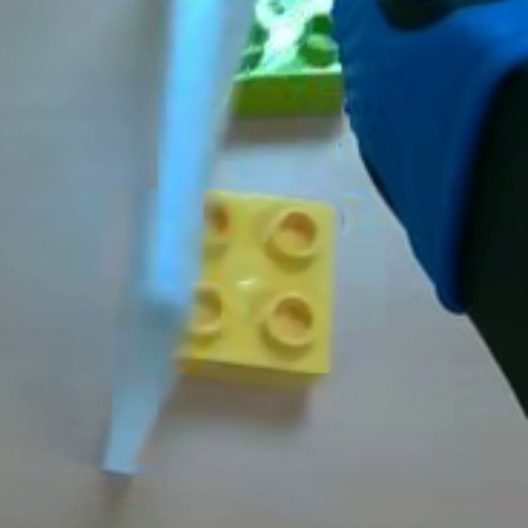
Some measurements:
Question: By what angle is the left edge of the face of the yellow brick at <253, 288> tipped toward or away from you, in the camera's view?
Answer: toward by 12°

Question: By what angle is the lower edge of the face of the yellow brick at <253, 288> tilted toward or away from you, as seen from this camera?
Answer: toward by 7°

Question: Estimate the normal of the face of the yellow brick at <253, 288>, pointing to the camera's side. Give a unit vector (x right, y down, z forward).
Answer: x=0.21, y=-0.14, z=-0.97

